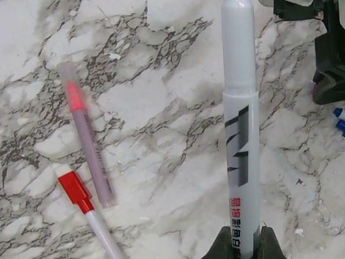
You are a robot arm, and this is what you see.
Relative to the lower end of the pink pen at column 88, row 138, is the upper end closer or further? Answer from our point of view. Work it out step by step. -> Ends: upper column 65, row 62; lower column 108, row 206
Axis, lower to upper (right, down, forward): x=-0.26, y=-0.92, z=0.28
Result: further
